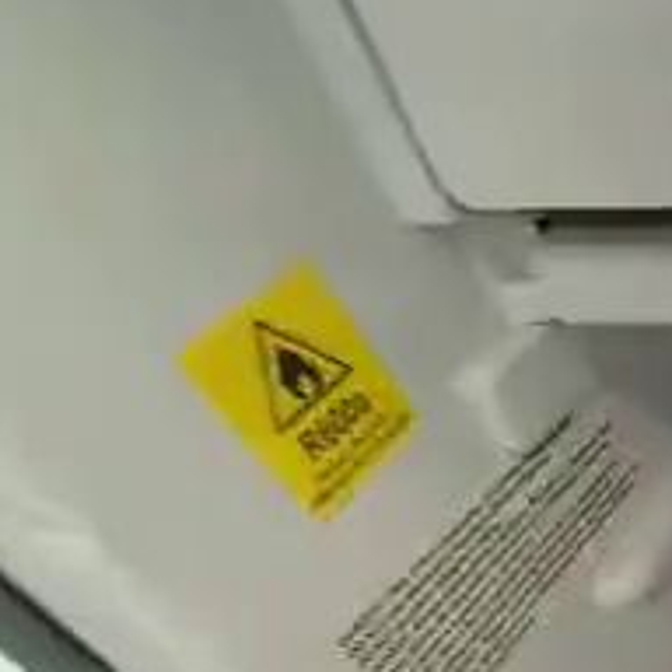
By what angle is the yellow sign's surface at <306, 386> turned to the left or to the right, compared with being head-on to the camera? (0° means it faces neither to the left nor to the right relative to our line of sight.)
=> To the right by 41 degrees.
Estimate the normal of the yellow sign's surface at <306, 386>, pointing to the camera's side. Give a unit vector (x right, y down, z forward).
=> (0.67, -0.05, -0.74)
